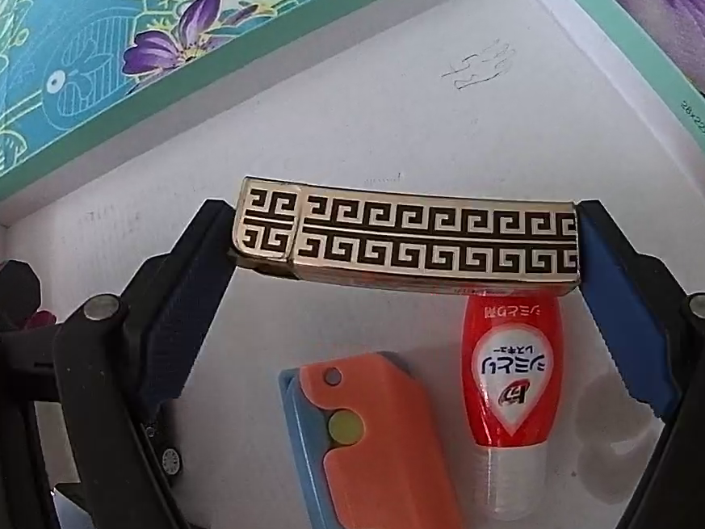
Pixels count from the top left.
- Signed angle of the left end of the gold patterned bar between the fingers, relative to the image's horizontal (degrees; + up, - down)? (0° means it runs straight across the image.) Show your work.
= Ends: left (235, 215); right (580, 255)
Result: 7
